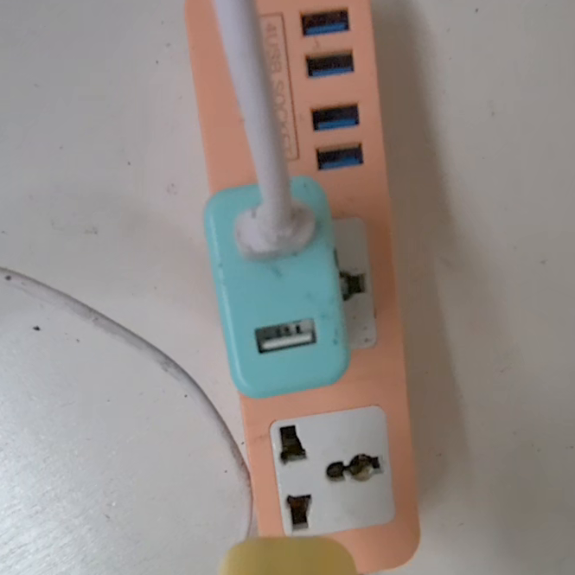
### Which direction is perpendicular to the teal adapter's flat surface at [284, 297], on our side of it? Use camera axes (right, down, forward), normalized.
[0.05, 0.01, -1.00]

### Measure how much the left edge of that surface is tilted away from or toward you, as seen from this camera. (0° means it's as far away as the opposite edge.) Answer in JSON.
{"direction": "toward", "degrees": 3}

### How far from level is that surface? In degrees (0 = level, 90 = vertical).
3 degrees

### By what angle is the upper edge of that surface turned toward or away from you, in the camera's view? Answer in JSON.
{"direction": "toward", "degrees": 1}

